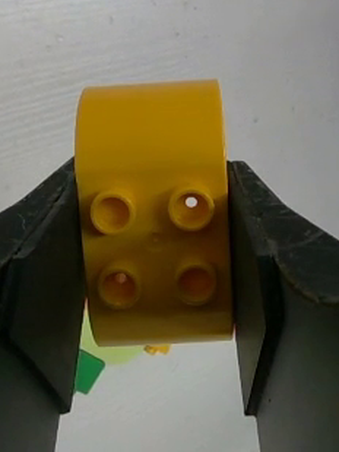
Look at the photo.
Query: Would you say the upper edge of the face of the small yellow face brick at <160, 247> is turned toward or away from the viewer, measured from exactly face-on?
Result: toward
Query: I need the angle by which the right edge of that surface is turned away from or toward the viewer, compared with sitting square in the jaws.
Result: toward by 2 degrees
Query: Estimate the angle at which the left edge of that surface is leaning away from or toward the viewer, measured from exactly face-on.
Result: away by 5 degrees
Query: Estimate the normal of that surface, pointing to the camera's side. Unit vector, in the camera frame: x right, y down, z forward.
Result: [-0.06, 0.27, -0.96]
